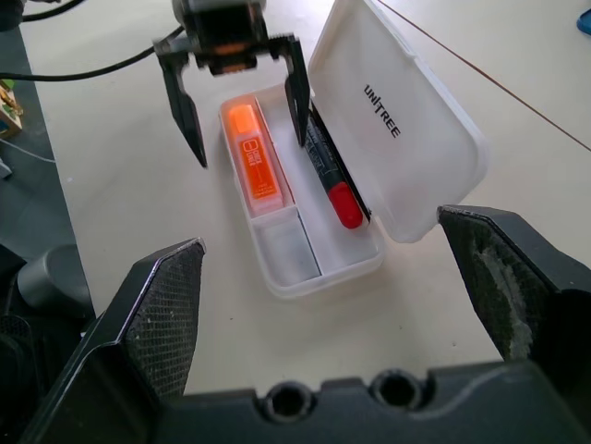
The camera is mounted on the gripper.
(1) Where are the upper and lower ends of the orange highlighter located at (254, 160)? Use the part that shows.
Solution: (240, 104) and (268, 213)
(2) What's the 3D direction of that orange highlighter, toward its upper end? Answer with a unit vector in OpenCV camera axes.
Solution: x=-0.25, y=-0.85, z=0.46
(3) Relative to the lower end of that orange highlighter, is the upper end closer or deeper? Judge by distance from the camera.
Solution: Deeper
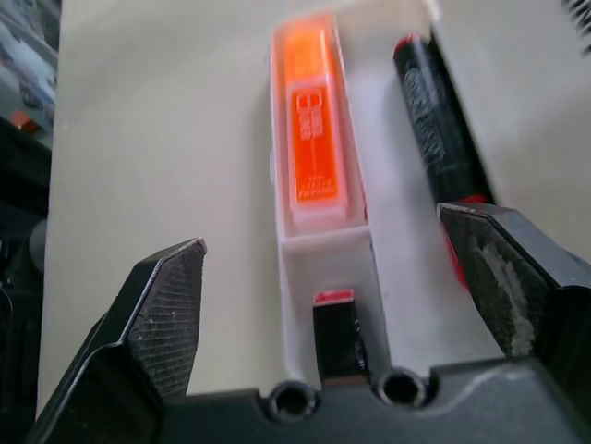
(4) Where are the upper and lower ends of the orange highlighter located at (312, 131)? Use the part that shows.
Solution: (303, 24) and (320, 227)
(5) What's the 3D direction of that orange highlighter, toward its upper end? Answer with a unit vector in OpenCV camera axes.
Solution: x=-0.05, y=-0.93, z=0.37
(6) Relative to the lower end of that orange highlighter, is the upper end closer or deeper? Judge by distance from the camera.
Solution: Deeper
